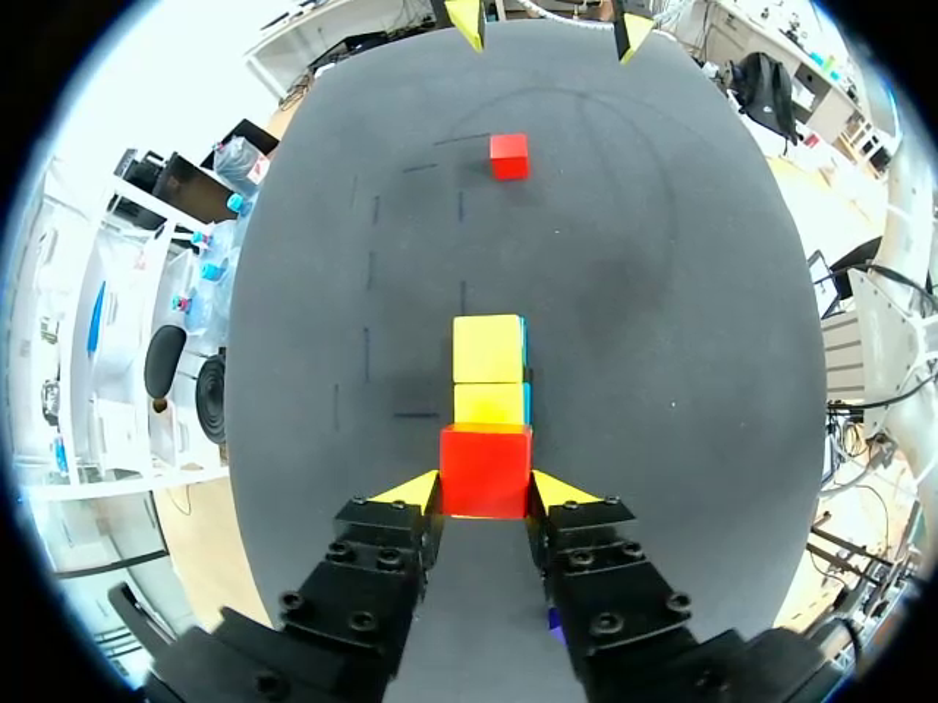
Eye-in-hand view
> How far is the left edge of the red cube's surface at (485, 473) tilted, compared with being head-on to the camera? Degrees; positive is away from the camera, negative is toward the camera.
6
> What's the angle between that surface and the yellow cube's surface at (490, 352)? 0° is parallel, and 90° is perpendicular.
3°
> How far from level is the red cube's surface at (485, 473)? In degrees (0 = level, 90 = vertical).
4°
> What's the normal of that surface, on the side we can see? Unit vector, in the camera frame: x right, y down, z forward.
(-0.16, -0.09, -0.98)
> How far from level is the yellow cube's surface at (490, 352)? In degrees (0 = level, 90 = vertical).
1°
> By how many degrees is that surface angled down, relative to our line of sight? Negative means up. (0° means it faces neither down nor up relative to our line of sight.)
-7
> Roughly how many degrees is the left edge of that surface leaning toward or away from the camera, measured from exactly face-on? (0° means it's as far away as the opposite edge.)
7° away
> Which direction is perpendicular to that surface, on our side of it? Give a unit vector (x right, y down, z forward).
(-0.19, -0.13, -0.97)
